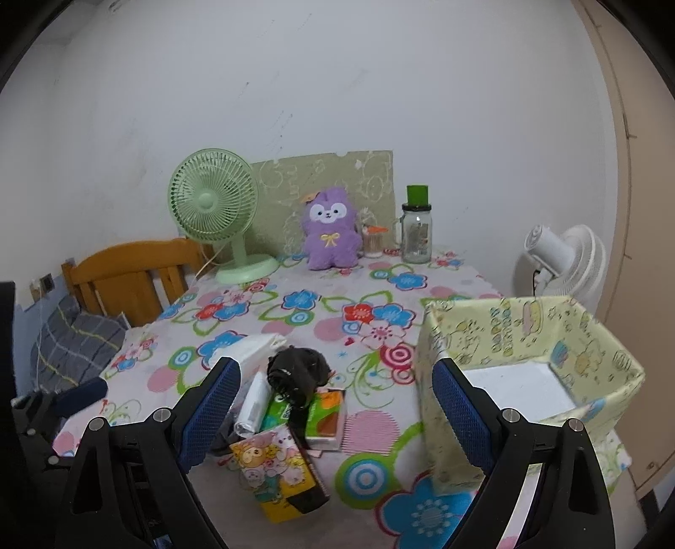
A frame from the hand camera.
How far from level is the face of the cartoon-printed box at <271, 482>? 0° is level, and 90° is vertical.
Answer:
28 degrees
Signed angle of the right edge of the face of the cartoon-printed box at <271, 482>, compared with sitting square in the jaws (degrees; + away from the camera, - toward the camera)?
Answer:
10
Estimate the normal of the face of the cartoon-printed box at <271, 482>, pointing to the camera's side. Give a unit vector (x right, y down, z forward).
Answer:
x=0.19, y=-0.69, z=-0.70
